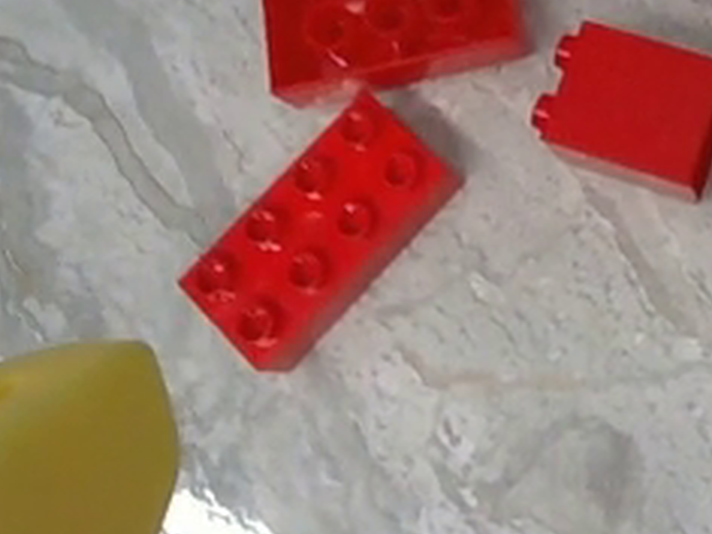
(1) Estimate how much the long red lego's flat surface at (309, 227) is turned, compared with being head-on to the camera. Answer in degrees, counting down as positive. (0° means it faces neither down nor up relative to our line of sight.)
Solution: -7
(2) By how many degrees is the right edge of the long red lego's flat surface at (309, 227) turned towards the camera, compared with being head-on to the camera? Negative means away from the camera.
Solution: 20
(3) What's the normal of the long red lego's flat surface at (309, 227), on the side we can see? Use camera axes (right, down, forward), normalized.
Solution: (-0.31, -0.08, -0.95)
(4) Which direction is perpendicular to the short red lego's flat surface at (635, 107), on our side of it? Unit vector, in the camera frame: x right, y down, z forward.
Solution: (-0.34, -0.09, -0.94)
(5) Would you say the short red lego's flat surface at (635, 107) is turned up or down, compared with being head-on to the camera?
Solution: Up.
